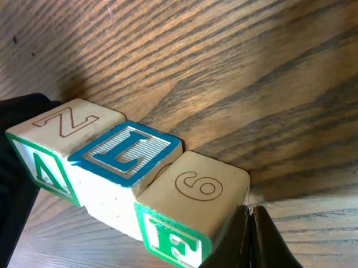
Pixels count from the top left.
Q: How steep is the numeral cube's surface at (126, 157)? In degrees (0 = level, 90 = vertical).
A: 88°
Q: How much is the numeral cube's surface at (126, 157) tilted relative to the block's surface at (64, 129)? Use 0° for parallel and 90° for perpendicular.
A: 3°
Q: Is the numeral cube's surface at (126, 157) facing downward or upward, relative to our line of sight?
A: upward
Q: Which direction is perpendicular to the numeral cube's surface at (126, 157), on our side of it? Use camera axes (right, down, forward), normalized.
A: (-0.04, -0.78, -0.63)
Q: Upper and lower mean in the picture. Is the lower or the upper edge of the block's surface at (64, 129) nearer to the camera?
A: the lower edge
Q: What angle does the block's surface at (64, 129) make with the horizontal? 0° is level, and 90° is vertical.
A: 88°
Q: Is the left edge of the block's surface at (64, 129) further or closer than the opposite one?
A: further
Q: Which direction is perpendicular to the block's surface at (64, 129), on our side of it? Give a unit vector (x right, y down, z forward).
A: (-0.09, -0.79, -0.61)
